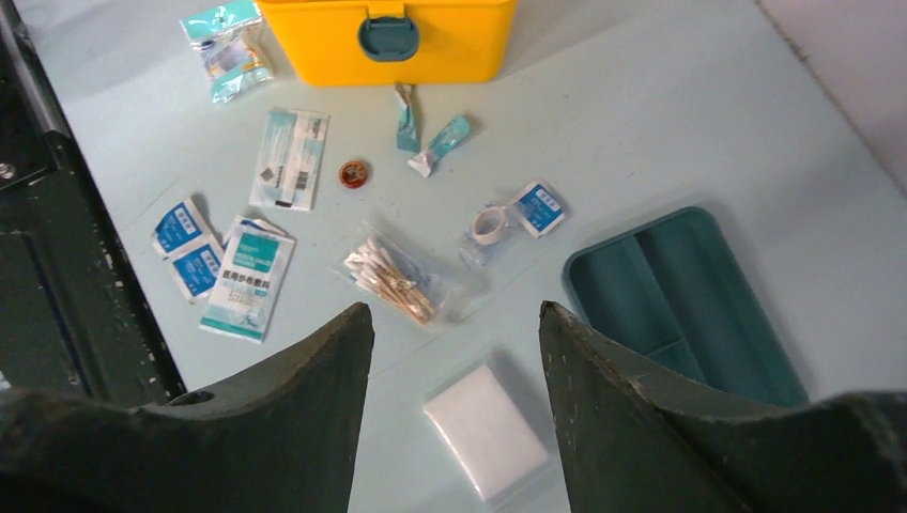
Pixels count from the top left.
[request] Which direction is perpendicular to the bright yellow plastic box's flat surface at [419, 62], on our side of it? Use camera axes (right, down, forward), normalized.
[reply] x=0.04, y=0.98, z=-0.19
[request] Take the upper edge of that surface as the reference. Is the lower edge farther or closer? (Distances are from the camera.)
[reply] farther
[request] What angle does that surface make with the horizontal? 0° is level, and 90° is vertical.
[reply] 89°
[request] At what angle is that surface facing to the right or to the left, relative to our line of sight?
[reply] 1° to the right
